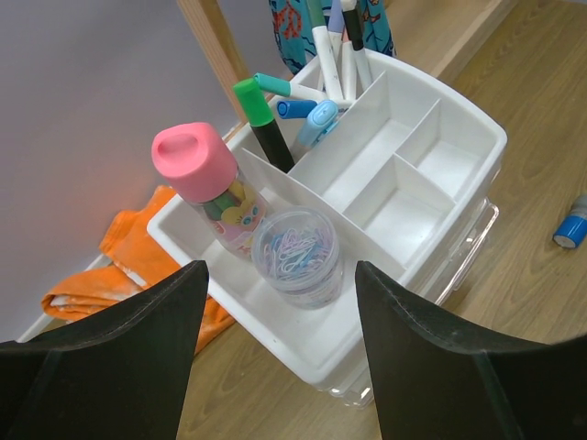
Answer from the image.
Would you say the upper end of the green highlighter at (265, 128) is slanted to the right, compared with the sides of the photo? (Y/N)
N

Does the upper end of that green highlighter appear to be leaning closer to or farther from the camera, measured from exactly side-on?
Closer.

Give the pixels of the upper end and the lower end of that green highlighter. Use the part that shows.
(242, 80) and (287, 172)

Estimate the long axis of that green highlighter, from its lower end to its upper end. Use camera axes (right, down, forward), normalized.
x=-0.40, y=-0.78, z=-0.48

